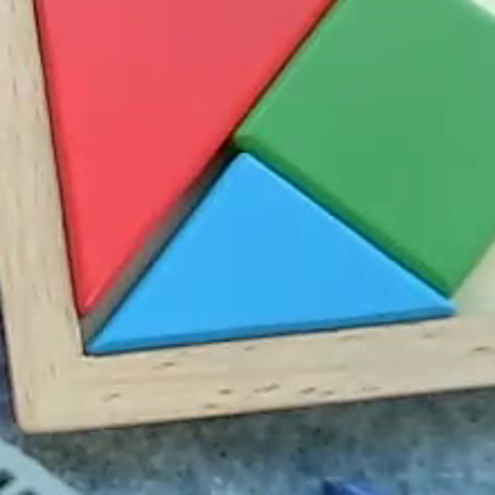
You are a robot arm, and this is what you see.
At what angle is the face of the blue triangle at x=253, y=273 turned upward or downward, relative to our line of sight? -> upward by 8°
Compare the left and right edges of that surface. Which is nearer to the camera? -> the left edge
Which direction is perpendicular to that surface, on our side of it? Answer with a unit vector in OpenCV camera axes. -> x=0.26, y=-0.16, z=-0.95
